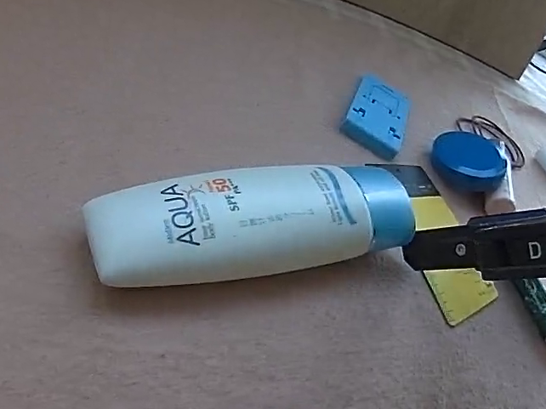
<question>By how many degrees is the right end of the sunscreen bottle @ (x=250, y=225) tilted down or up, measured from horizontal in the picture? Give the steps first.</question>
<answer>Ends: right (x=413, y=206); left (x=87, y=249)
Result: 8° up</answer>
